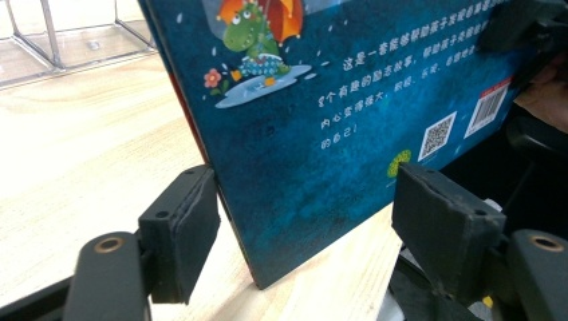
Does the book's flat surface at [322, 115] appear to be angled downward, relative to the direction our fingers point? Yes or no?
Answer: Yes
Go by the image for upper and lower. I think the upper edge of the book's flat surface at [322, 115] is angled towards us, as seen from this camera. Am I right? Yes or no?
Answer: Yes
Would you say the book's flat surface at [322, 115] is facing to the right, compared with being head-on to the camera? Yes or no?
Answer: Yes
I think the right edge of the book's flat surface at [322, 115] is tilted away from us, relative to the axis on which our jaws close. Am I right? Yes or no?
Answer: Yes
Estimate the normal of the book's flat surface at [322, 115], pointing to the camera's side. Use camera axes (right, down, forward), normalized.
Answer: (0.53, 0.47, -0.71)
